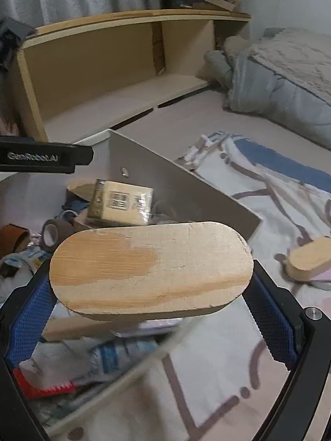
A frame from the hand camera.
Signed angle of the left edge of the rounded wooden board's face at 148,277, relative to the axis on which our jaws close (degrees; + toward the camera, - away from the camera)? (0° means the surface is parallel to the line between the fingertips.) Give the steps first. Normal (right, down, forward): (0.02, -0.44, -0.90)
Line between the fingertips: (1.00, 0.00, 0.06)
Result: -2
